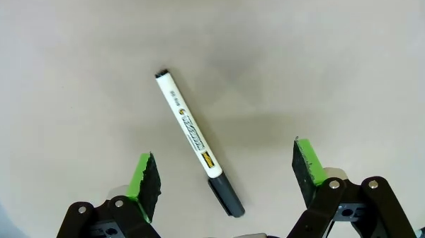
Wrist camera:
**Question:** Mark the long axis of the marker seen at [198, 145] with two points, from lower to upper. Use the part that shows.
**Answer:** [238, 217] and [161, 71]

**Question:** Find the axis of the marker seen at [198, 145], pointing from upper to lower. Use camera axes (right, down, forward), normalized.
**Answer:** (0.41, 0.85, 0.34)

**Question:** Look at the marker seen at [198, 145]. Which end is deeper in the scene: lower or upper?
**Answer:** Lower.

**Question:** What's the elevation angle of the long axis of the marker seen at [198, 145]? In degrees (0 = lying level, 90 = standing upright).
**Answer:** 2 deg.

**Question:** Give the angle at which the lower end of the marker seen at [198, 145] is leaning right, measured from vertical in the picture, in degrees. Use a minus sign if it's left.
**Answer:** 28

